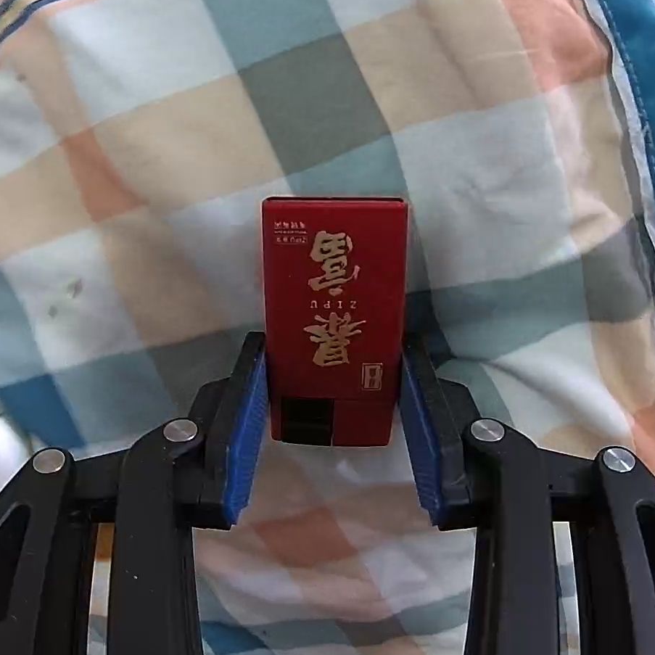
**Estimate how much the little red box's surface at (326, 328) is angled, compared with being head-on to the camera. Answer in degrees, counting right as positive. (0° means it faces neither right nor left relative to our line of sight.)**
-1

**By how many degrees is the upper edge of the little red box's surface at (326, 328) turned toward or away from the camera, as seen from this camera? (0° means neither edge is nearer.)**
toward by 25°

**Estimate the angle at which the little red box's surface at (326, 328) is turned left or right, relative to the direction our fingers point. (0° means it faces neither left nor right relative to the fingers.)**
left by 1°

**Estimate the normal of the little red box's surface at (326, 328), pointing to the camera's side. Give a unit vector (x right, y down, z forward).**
[-0.02, 0.41, -0.91]

